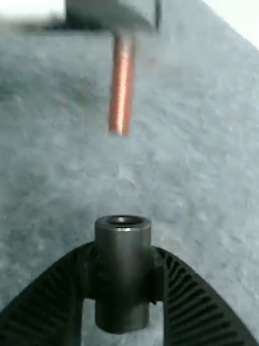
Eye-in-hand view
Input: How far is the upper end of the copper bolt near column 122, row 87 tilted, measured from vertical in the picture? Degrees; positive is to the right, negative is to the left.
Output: 5
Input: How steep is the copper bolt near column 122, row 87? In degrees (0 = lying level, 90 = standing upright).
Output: 42°
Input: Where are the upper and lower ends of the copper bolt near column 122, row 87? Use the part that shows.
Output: column 126, row 35 and column 118, row 135
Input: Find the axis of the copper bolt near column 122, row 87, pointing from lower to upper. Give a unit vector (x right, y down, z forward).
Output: [0.09, -0.99, -0.05]
